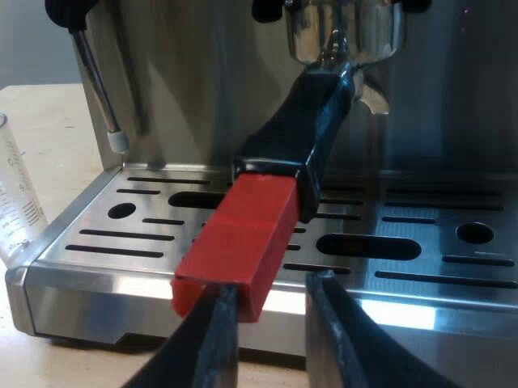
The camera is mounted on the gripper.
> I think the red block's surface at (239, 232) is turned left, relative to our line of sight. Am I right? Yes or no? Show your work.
Normal (right, down, forward): (-0.14, -0.82, -0.55)
Result: yes
